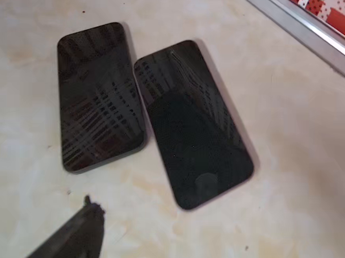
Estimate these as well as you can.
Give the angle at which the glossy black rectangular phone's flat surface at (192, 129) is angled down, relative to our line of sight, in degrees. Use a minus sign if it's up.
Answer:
-18
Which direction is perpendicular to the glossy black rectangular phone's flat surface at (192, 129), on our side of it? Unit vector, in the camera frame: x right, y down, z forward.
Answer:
[-0.20, -0.31, -0.93]
